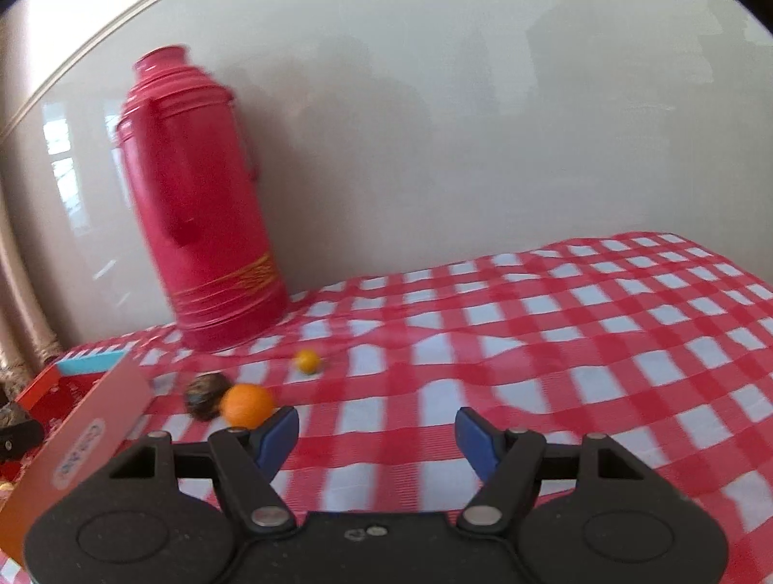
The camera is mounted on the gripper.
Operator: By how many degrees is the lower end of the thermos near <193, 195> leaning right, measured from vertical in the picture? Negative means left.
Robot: 14
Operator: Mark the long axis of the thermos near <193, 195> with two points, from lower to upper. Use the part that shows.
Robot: <239, 344> and <167, 46>
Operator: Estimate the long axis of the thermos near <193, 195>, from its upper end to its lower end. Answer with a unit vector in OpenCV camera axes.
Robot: (0.13, 0.91, 0.40)
